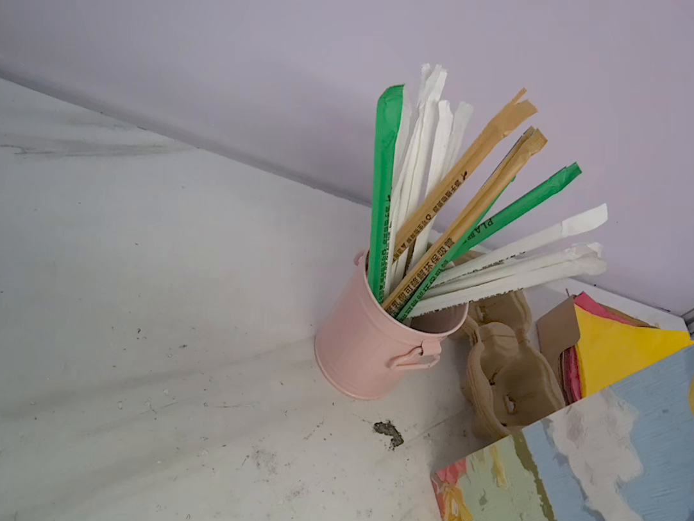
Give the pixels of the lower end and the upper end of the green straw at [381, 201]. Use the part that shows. [374, 301] and [389, 84]
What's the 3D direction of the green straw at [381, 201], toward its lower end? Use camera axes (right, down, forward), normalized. x=0.00, y=0.78, z=0.62
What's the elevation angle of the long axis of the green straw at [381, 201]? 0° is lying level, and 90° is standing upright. 66 degrees
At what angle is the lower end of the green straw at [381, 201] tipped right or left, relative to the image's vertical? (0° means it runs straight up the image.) 4 degrees left
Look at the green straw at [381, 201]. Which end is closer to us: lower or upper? Upper
